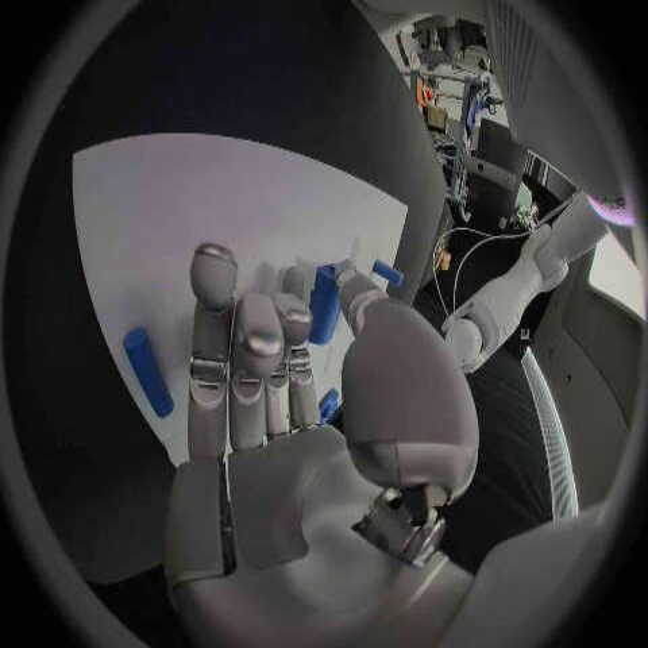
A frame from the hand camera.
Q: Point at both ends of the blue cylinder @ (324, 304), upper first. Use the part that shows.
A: (325, 264) and (323, 344)
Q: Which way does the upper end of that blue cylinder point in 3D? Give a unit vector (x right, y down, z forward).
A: (0.04, -0.82, -0.57)
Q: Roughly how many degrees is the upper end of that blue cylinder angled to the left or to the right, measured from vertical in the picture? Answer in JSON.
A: {"direction": "right", "degrees": 2}
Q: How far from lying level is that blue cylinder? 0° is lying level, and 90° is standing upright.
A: 3°
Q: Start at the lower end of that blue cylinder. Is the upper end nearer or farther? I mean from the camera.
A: nearer
